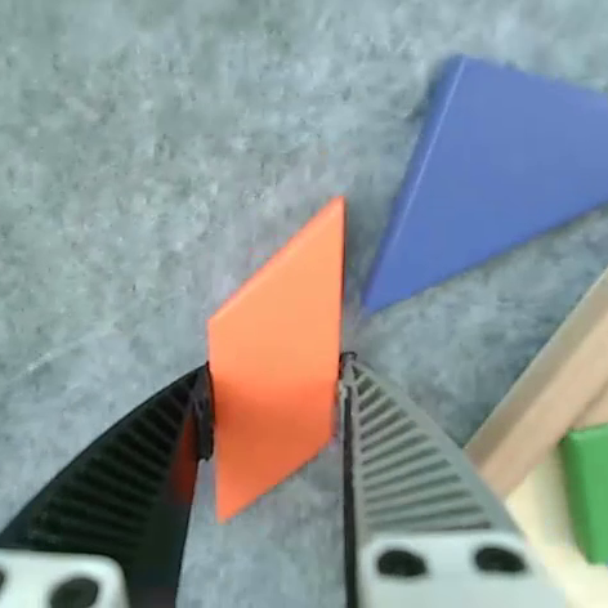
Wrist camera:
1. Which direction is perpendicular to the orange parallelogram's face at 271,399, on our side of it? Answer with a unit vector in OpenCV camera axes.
x=0.00, y=0.36, z=-0.93
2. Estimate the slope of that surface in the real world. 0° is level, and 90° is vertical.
2 degrees
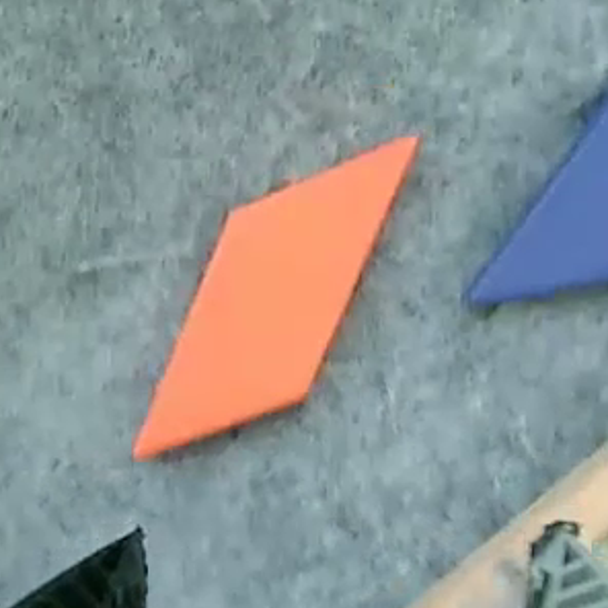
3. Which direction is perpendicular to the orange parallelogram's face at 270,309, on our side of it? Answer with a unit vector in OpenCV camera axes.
x=-0.07, y=0.01, z=-1.00
